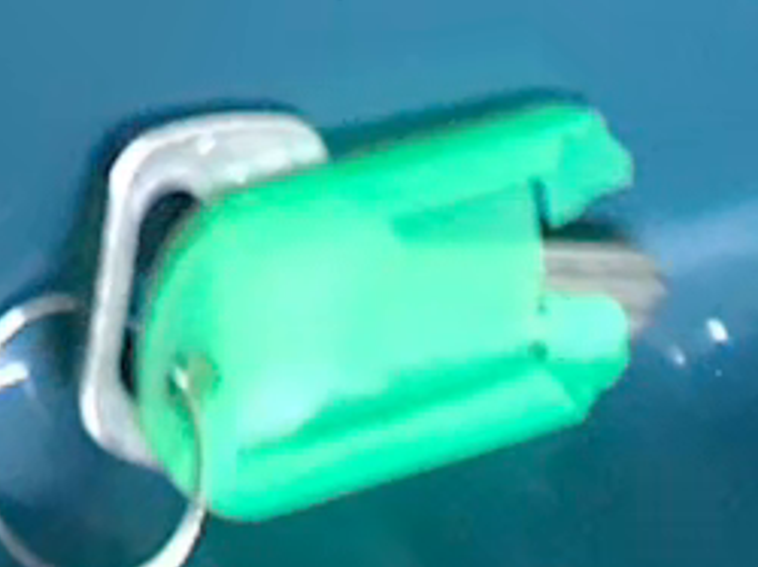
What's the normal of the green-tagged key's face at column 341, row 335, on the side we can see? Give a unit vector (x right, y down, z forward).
[0.56, 0.48, -0.67]
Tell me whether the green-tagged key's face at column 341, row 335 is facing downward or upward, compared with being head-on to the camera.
downward
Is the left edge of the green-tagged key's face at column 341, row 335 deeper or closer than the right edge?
closer
